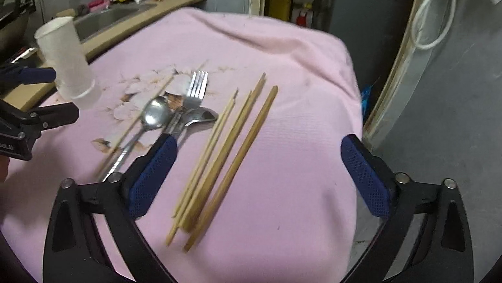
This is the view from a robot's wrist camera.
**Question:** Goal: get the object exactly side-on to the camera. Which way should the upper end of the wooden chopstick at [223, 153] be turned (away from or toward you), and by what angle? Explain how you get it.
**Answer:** Ends: upper [264, 73]; lower [183, 229]
Axis, lower to upper (right, down, forward): (0.32, -0.75, 0.58)
Result: turn it toward me by 36°

